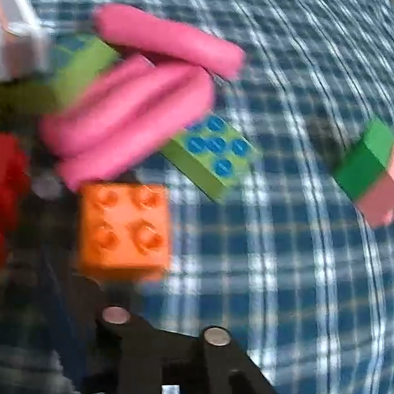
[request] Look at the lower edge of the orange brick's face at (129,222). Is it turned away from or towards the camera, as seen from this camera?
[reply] towards
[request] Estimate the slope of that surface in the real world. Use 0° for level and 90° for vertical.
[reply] 4 degrees
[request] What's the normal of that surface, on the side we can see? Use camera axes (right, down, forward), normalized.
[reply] (0.28, -0.42, -0.87)
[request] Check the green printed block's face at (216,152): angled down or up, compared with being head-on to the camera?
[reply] up
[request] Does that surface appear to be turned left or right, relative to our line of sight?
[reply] right
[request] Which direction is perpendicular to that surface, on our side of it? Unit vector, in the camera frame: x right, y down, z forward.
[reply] (0.31, -0.44, -0.84)
